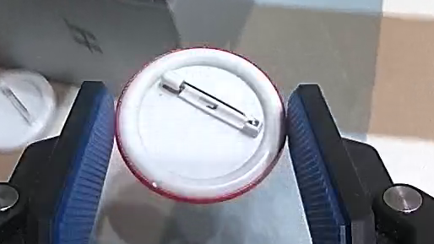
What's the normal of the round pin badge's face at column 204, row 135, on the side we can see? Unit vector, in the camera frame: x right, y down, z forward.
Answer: [0.00, -0.32, -0.95]
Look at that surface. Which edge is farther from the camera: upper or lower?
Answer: Upper.
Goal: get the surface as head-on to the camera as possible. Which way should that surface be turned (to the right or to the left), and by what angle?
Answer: Turn it right by 1°.
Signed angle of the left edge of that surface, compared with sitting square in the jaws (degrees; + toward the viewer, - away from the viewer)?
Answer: -2
